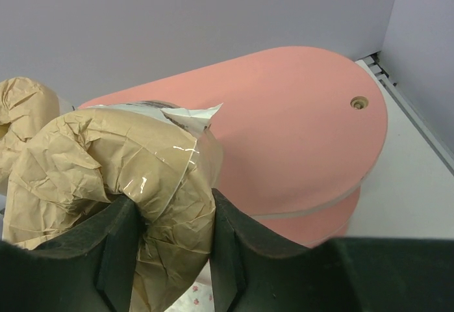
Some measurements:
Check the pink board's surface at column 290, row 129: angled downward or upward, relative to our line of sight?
upward
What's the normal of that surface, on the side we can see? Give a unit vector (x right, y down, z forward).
(-0.26, -0.43, -0.86)
